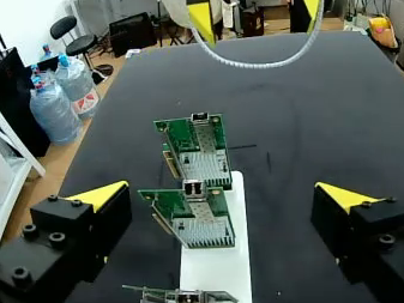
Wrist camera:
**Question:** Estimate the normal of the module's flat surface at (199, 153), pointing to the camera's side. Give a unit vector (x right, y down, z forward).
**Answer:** [-0.03, 0.73, -0.69]

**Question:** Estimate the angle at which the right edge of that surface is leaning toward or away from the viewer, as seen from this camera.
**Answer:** Toward by 3°

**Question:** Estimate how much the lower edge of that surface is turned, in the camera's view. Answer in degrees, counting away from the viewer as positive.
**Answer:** 47

